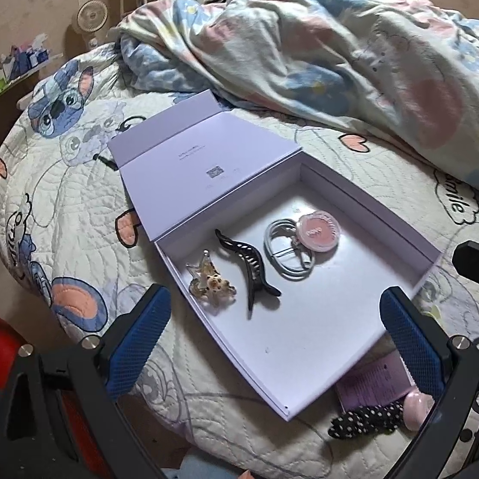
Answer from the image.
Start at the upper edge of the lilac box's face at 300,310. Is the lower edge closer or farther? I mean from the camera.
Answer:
closer
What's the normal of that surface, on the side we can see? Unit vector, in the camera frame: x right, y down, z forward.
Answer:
x=-0.15, y=-0.53, z=-0.83
